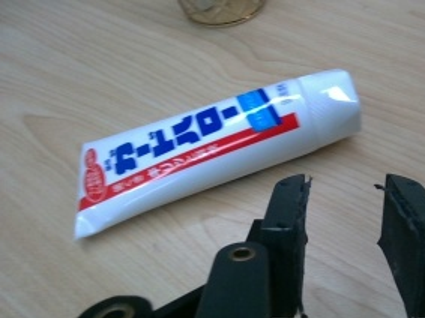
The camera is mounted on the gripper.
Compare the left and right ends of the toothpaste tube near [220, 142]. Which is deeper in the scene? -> left
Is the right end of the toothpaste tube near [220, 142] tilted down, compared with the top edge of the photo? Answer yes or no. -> no
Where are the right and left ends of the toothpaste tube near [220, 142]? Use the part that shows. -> [355, 95] and [55, 200]
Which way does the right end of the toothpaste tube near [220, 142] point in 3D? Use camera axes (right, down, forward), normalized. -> x=0.89, y=-0.33, z=-0.30
